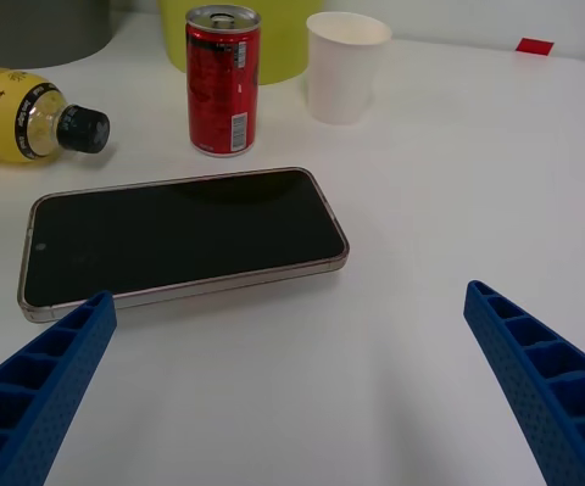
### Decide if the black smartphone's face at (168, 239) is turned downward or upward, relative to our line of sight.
upward

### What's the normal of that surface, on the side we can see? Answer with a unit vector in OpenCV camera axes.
(0.06, -0.67, -0.74)

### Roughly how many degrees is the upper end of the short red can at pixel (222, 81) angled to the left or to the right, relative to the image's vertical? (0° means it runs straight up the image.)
to the left by 1°

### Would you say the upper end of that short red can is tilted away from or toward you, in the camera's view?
toward me

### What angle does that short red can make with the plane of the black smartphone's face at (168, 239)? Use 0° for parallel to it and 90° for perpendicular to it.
88°

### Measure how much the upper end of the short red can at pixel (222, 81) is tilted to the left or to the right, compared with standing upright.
to the left by 2°

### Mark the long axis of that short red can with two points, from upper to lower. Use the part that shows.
(220, 5) and (223, 155)

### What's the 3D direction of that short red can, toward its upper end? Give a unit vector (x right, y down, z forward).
(0.07, -0.70, -0.72)

